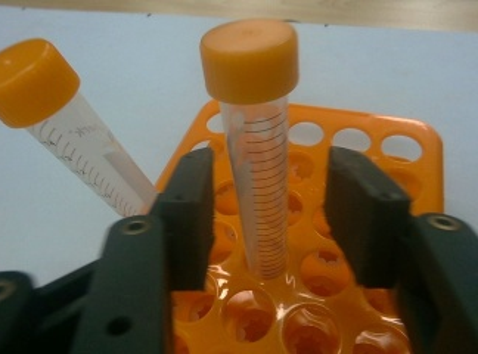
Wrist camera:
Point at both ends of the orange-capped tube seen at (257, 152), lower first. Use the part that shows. (270, 278) and (242, 20)
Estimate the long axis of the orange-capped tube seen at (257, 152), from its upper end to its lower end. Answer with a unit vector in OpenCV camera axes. (0.12, 0.70, 0.71)
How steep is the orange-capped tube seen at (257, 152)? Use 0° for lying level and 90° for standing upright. 82°
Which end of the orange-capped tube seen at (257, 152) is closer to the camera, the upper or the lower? upper
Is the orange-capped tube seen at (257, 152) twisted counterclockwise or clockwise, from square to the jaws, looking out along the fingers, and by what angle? 7° counterclockwise
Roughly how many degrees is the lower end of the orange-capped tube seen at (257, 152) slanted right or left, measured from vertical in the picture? 6° right
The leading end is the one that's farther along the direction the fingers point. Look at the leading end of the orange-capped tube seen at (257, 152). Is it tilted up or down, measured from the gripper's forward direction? down
